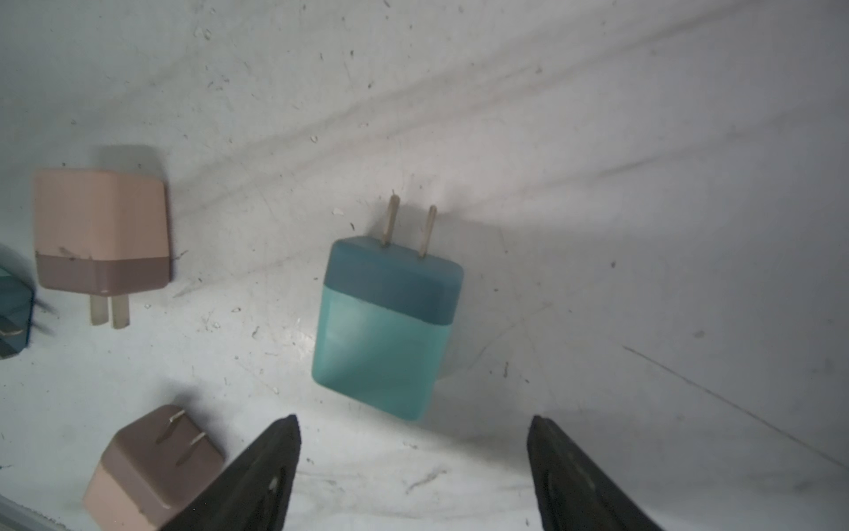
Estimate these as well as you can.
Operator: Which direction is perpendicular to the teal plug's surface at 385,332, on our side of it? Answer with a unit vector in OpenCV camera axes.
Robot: [-0.17, 0.13, -0.98]
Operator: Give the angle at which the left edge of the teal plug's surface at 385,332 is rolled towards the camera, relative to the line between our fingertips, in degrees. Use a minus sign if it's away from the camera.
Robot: -11
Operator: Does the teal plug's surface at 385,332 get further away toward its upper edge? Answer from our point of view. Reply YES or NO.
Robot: NO
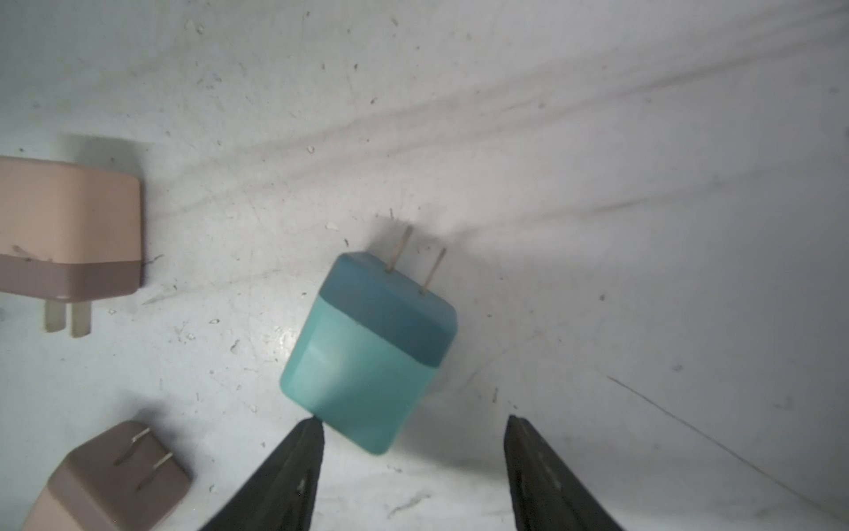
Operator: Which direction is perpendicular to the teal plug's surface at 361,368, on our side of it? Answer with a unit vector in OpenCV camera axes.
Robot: [-0.03, 0.08, -1.00]
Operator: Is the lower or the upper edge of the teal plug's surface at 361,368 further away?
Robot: lower
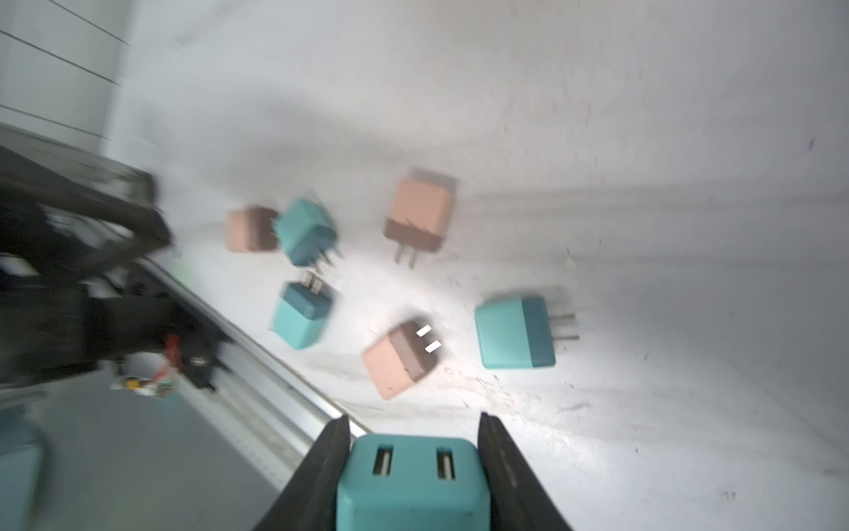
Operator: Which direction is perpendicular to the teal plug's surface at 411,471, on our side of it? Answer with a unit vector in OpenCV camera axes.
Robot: [0.04, -0.99, -0.15]
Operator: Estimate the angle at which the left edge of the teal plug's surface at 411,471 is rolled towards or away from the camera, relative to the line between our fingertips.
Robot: towards by 2 degrees
